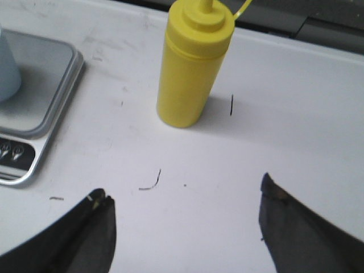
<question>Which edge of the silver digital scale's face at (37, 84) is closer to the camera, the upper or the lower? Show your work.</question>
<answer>Normal (right, down, forward): (0.16, -0.41, -0.90)
Result: The lower edge.</answer>
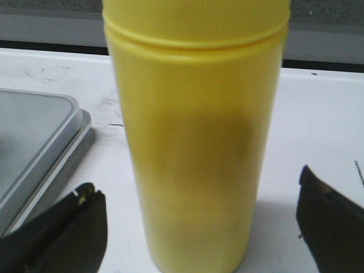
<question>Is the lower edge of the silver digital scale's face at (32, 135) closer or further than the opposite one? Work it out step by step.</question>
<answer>Normal (right, down, forward): (-0.01, -0.74, -0.68)
Result: Closer.</answer>
